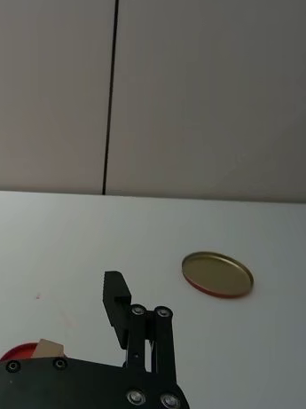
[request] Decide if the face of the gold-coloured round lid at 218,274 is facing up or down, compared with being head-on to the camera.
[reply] up
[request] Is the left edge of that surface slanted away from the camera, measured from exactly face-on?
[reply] no
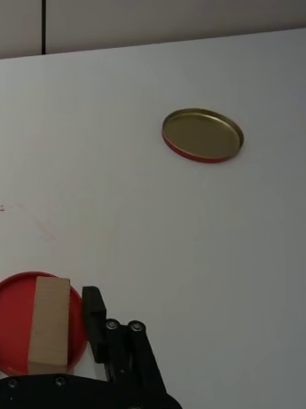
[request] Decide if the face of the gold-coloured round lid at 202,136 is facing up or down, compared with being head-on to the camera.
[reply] up
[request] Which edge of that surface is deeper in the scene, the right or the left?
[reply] the right edge
